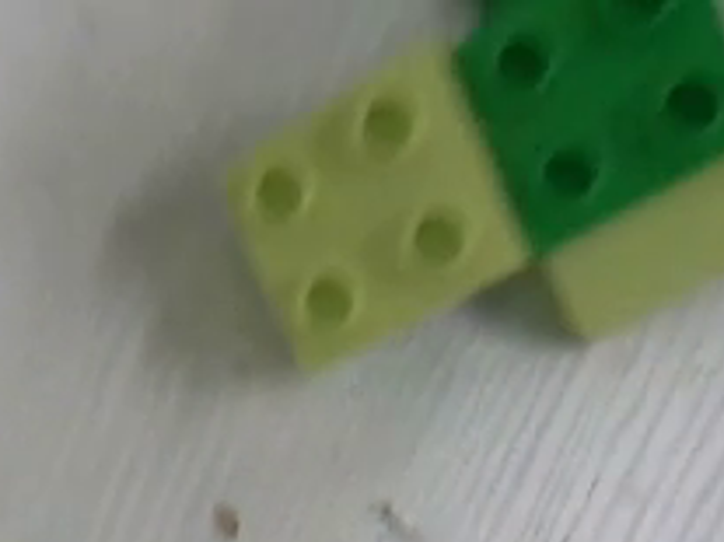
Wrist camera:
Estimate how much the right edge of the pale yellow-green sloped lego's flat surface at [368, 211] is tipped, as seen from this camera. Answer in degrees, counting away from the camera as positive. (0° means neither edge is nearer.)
-9
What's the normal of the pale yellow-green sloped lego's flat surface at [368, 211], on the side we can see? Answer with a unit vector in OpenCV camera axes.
x=-0.16, y=-0.04, z=-0.99
